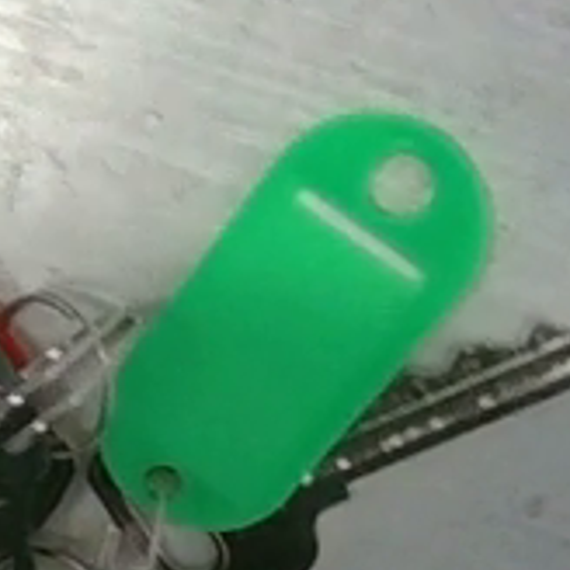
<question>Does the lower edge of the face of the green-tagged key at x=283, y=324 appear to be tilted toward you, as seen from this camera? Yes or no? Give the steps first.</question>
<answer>Normal (right, down, forward): (-0.12, 0.24, -0.96)
Result: No.</answer>
